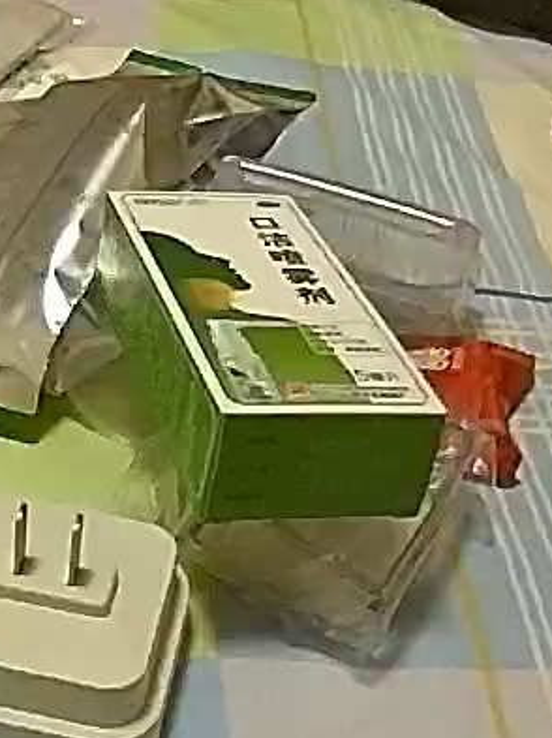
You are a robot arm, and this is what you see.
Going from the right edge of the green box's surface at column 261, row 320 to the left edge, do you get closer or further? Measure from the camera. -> closer
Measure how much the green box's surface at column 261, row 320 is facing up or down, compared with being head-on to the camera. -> up by 61°
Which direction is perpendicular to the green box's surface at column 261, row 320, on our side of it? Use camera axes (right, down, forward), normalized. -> [0.17, -0.85, -0.51]
